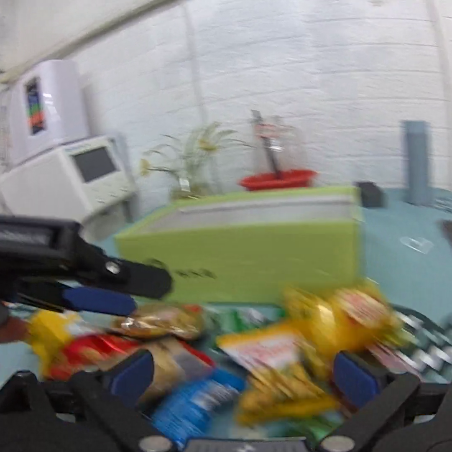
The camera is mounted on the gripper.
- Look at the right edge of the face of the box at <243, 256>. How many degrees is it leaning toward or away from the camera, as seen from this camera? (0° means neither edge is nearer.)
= 19° toward the camera
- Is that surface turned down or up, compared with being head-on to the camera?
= down
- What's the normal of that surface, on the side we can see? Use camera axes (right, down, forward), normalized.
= [-0.35, 0.32, -0.88]
